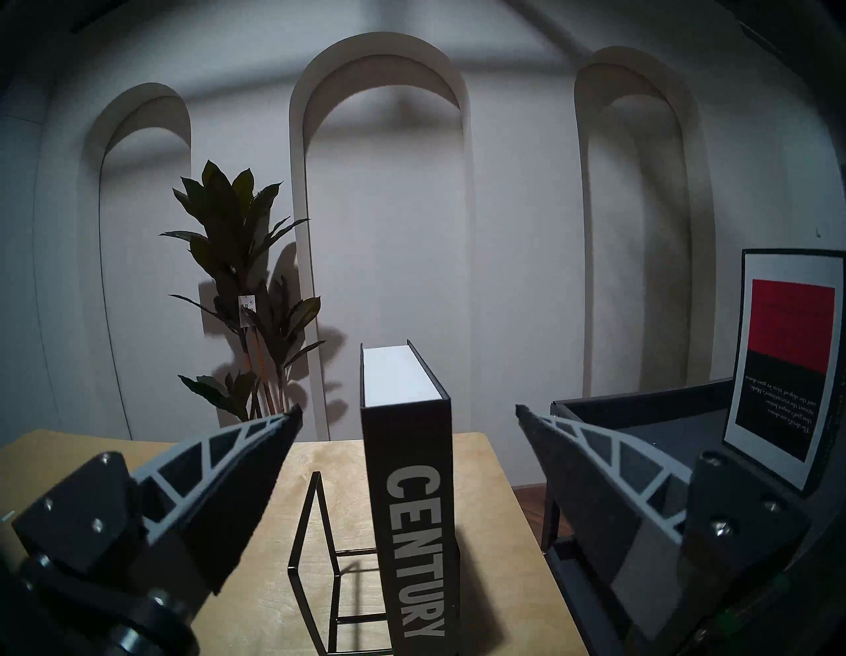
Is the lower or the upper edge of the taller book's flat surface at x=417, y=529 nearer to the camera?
the upper edge

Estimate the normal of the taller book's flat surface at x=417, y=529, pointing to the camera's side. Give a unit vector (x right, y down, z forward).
x=0.17, y=0.16, z=-0.97

